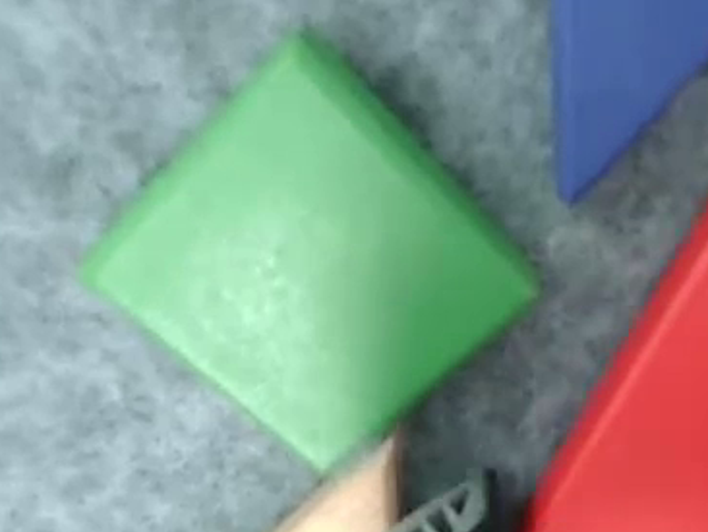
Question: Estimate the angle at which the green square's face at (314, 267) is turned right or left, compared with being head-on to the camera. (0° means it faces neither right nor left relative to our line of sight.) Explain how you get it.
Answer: Normal (right, down, forward): (-0.20, 0.33, -0.92)
Result: 15° left

